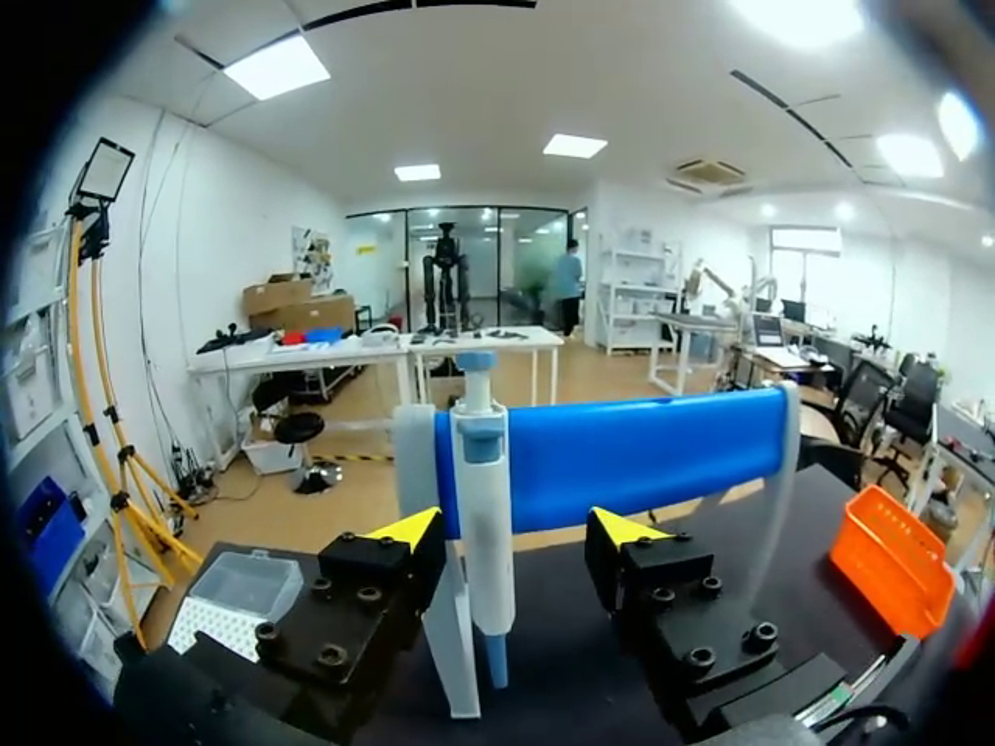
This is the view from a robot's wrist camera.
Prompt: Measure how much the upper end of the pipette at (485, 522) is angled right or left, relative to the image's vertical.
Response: 4 degrees left

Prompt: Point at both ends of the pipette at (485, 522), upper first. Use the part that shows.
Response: (477, 352) and (500, 687)

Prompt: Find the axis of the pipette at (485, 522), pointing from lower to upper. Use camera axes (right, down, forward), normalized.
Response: x=-0.03, y=-1.00, z=-0.03

